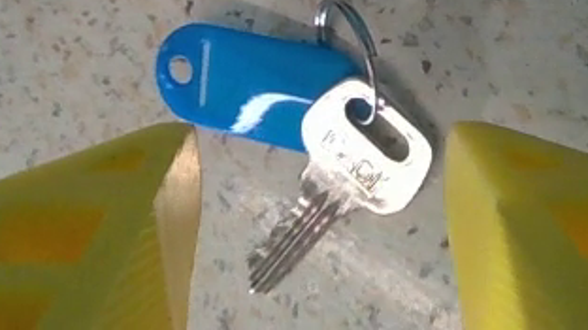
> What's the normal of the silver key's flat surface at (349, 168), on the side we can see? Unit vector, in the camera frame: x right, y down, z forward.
[-0.48, 0.36, -0.80]
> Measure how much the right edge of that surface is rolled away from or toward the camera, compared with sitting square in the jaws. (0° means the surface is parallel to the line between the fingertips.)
toward by 27 deg
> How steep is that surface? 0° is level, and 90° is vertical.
10 deg
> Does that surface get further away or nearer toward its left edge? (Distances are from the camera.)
further away
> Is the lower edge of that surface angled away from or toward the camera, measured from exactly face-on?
away
